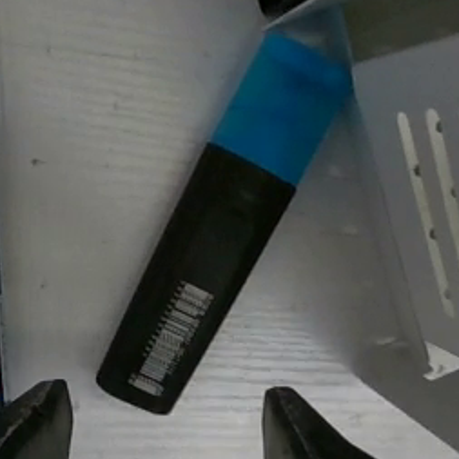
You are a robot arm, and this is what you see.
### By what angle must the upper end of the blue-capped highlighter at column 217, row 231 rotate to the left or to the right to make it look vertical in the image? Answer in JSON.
{"turn": "left", "degrees": 27}

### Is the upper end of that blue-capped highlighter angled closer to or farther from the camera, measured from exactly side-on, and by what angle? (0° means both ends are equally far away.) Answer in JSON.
{"direction": "closer", "degrees": 3}

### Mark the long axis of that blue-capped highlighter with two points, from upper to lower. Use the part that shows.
column 311, row 47 and column 129, row 403

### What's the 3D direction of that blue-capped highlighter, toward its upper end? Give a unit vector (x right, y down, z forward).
[0.46, -0.89, -0.04]

